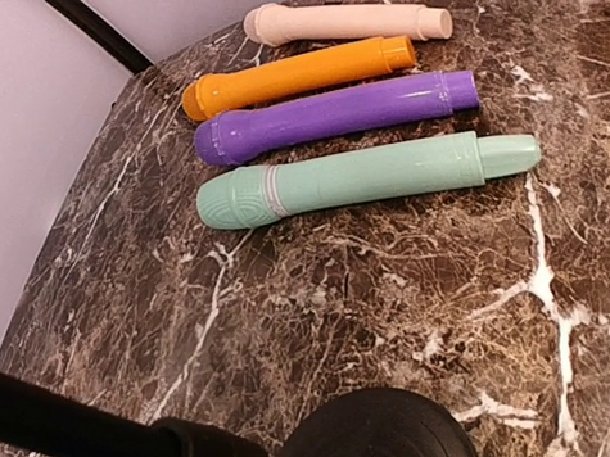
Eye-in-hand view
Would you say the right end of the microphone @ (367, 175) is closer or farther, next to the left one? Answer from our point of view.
closer

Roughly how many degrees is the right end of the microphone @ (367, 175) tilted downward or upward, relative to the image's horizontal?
10° upward

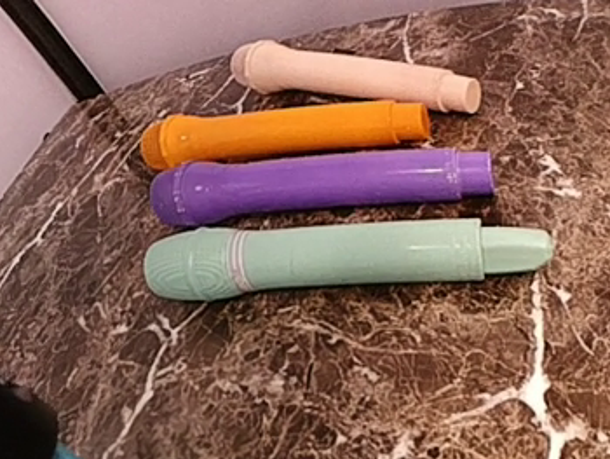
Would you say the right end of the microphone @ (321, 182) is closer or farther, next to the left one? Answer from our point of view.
closer

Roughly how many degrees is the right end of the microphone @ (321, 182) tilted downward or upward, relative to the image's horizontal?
5° upward

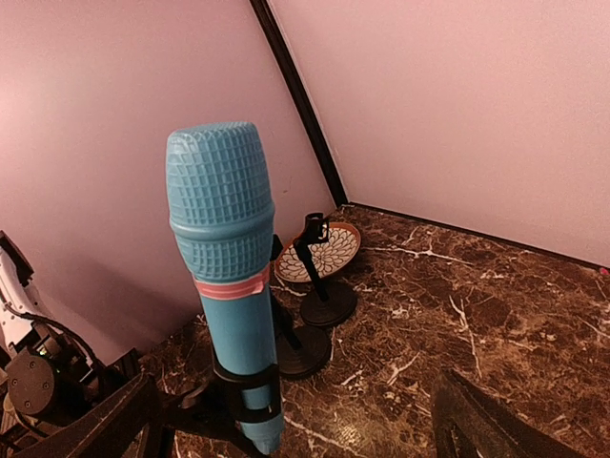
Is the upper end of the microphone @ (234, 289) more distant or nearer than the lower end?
nearer

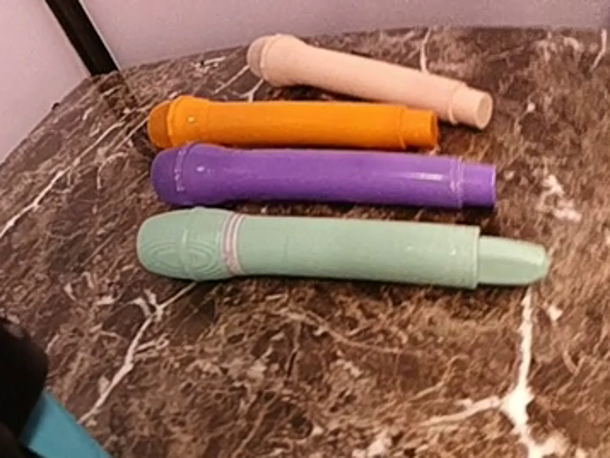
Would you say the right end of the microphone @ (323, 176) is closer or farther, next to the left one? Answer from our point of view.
closer

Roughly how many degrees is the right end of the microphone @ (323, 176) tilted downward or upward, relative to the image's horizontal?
1° downward

